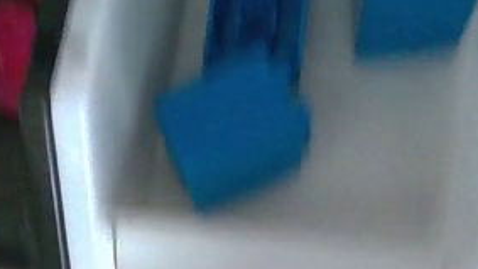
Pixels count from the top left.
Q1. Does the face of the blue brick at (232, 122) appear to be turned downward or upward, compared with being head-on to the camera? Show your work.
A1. Normal (right, down, forward): x=-0.04, y=-0.37, z=-0.93
Result: upward

